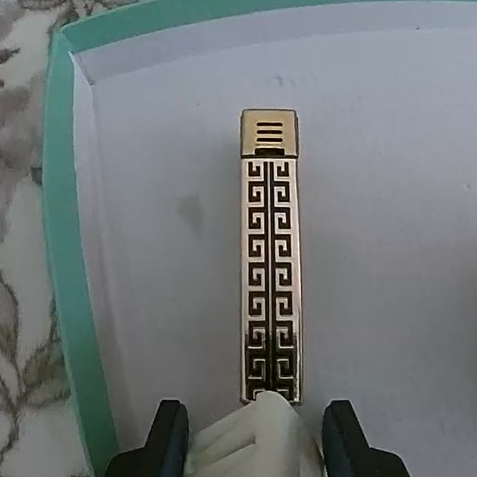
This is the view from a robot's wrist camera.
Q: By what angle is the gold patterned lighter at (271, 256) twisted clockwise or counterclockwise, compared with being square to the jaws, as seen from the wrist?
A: 0 degrees
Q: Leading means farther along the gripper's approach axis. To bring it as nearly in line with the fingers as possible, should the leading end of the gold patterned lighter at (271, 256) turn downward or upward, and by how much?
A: turn it 65 degrees downward
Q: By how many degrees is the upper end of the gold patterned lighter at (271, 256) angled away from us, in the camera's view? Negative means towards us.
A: 16
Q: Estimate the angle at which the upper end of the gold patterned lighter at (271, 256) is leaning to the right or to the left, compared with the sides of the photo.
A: 1 degree to the left
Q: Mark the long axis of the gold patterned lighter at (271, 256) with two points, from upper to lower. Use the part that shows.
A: (268, 109) and (272, 403)
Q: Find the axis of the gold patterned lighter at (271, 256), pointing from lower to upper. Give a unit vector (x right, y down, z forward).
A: x=0.00, y=-0.96, z=0.29
